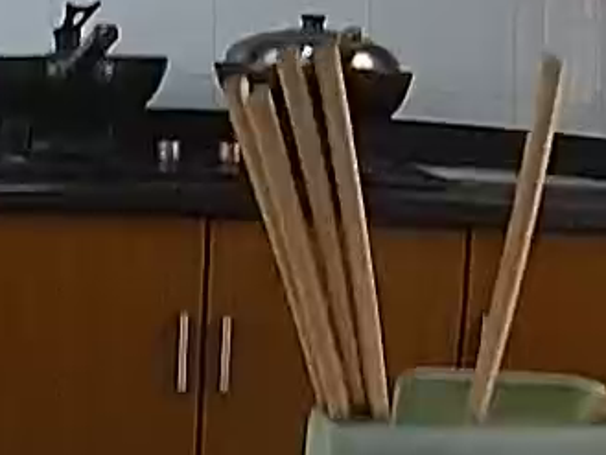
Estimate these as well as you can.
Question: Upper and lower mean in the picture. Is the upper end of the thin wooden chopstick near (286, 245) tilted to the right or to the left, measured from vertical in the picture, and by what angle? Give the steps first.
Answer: Ends: upper (234, 74); lower (333, 418)
Result: 16° left

